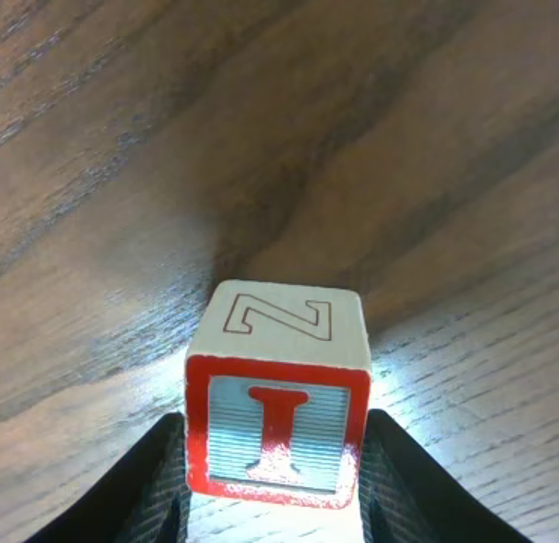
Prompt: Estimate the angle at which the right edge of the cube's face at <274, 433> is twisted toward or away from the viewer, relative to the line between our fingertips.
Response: 5 degrees toward

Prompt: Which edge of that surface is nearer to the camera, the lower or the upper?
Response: upper

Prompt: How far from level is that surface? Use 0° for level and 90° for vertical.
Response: 0 degrees

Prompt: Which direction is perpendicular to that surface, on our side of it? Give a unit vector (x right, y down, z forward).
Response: (-0.07, 0.37, -0.93)

